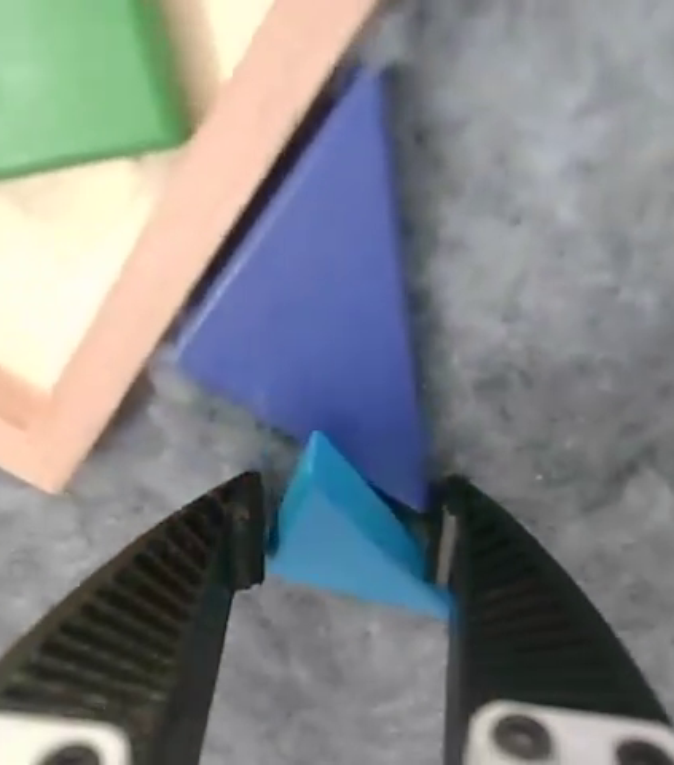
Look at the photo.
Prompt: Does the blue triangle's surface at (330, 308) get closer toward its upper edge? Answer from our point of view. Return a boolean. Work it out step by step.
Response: Normal (right, down, forward): [-0.01, 0.49, -0.87]
Result: true

